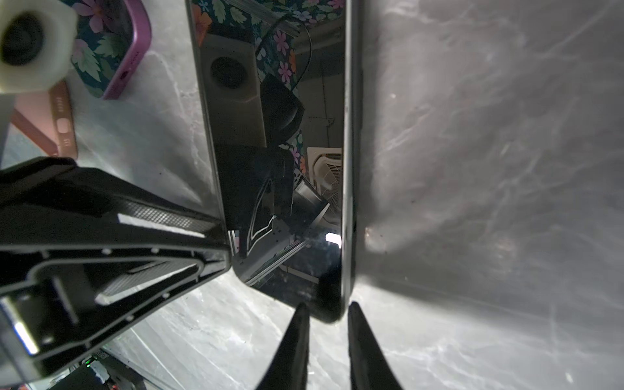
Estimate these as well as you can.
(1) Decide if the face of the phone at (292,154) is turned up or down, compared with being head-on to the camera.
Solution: Down.
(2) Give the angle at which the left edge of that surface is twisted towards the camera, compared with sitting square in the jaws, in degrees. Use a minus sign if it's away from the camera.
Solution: -24
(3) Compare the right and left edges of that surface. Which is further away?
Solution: The left edge.
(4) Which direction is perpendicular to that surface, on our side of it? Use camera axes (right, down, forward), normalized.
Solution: x=-0.45, y=0.27, z=-0.85
